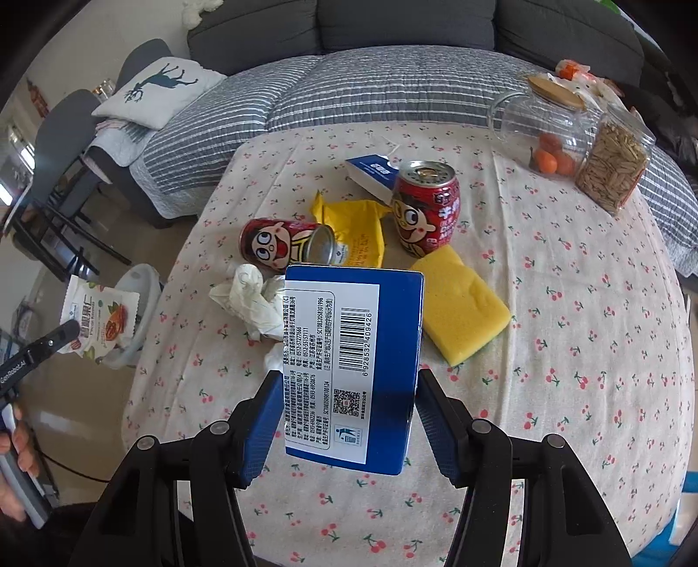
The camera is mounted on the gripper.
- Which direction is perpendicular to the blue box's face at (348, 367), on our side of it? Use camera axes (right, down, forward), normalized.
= (-0.24, -0.02, -0.97)
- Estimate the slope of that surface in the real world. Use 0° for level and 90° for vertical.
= 28°
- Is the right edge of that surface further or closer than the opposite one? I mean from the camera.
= closer
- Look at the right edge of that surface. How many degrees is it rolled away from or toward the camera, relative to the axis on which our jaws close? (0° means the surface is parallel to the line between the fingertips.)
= 14° toward the camera
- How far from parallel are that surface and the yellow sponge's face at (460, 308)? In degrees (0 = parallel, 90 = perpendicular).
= 26°
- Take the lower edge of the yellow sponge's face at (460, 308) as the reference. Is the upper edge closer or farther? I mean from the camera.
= farther
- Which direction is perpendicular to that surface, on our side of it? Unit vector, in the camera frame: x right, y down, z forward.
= (-0.24, -0.47, -0.85)
